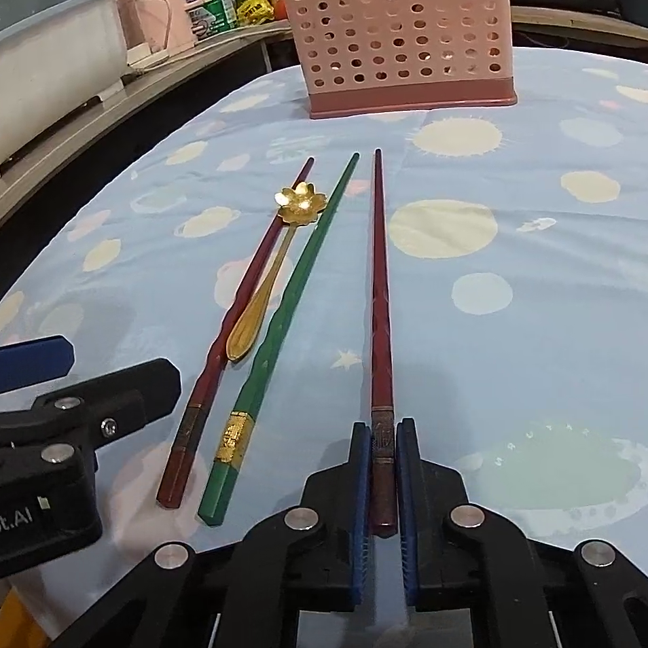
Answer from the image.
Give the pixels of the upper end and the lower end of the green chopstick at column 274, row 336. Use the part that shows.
column 357, row 153 and column 207, row 524
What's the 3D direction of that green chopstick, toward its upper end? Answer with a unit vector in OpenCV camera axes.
x=0.24, y=-0.73, z=0.64
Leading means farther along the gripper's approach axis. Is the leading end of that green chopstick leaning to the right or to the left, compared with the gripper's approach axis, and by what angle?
right by 10 deg
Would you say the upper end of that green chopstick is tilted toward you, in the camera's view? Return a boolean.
false
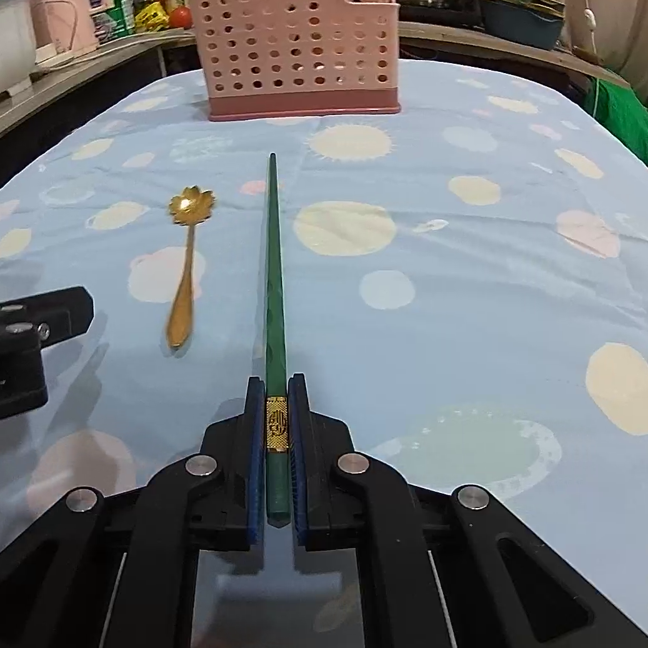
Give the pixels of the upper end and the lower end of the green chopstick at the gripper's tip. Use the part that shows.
column 271, row 153 and column 279, row 526
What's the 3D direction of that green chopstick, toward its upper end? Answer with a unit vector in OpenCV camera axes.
x=-0.11, y=-0.68, z=0.73
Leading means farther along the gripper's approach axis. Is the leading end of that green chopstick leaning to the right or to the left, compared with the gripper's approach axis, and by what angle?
left by 1 deg
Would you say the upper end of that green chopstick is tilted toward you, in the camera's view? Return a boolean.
false
